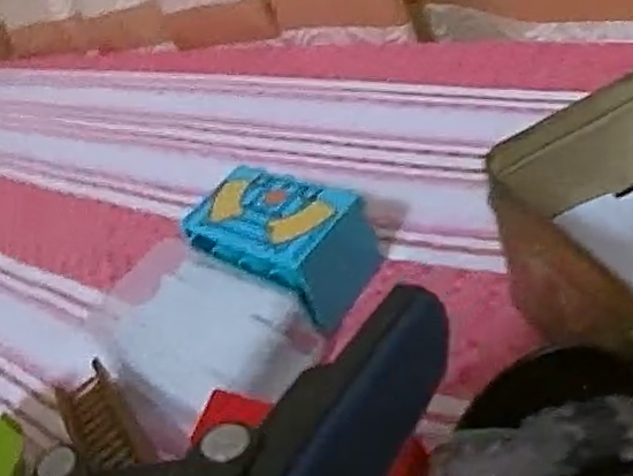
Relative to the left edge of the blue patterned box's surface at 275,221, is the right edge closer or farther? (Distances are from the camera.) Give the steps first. Normal (right, down, forward): x=-0.32, y=-0.74, z=-0.60
Result: closer
